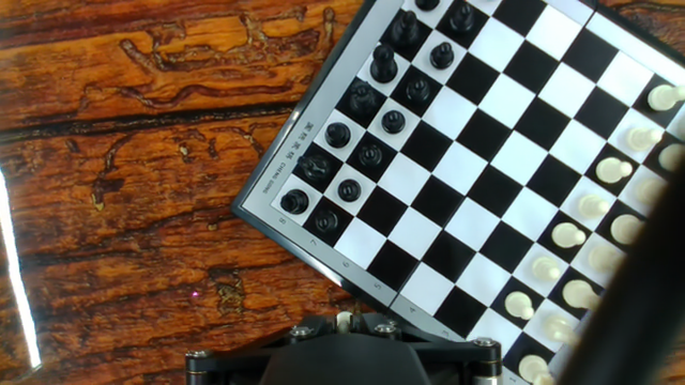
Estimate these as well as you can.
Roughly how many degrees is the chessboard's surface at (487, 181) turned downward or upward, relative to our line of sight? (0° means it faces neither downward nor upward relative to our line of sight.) 1 degree up
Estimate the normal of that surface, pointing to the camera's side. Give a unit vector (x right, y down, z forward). [-0.09, 0.01, -1.00]
